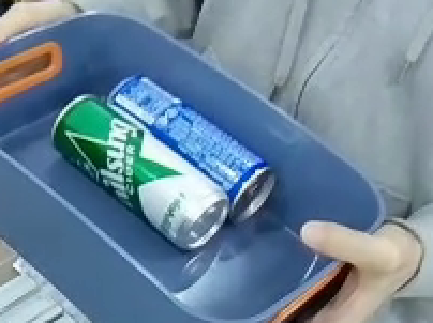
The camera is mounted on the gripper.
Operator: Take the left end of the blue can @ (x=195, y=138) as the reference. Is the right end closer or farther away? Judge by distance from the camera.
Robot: Closer
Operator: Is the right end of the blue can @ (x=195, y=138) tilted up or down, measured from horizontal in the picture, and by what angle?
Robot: 37° down
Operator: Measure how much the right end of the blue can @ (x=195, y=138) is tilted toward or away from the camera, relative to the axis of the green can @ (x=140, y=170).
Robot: 1° away from the camera
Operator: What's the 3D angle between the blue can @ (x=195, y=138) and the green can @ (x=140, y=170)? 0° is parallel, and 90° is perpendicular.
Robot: 2°
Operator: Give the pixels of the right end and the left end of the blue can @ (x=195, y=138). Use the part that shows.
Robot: (x=270, y=197) and (x=118, y=82)
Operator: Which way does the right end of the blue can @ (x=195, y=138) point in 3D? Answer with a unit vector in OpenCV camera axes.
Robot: (0.74, 0.58, -0.34)
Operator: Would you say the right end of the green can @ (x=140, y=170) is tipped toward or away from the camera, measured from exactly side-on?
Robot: Toward the camera
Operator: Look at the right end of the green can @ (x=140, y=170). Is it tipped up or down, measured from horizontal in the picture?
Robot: Down
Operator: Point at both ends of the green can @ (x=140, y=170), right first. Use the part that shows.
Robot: (x=218, y=231) and (x=60, y=113)
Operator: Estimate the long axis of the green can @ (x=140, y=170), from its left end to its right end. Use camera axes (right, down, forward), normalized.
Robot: (0.75, 0.56, -0.35)
